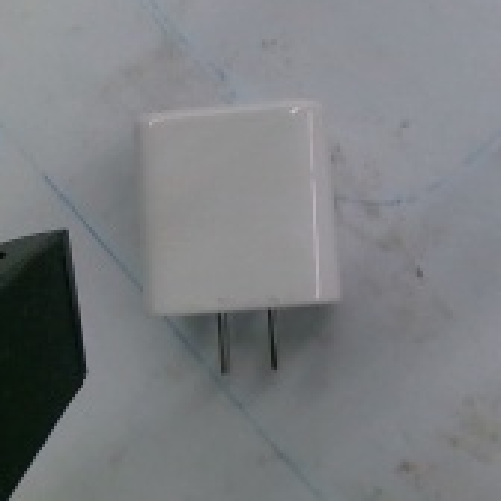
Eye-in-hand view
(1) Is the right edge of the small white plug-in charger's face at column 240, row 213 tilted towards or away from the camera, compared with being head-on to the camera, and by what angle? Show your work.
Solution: Normal (right, down, forward): (-0.17, -0.07, -0.98)
Result: Towards the camera by 11°.
